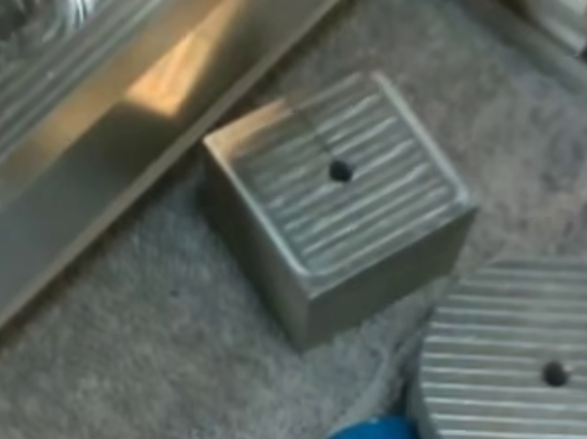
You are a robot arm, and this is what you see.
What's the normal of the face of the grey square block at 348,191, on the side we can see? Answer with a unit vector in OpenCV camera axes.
x=0.01, y=-0.49, z=-0.87
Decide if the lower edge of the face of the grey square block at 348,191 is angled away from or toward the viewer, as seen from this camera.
Toward
